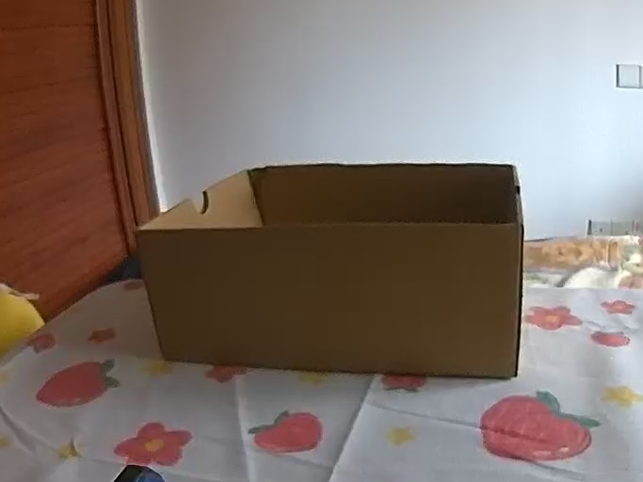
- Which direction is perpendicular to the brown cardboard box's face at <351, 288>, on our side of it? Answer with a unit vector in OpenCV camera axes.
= (-0.27, 0.34, -0.90)
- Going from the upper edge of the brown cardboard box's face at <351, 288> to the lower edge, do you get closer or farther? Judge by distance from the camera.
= Farther
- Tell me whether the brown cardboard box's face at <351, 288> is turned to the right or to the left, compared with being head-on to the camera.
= To the left
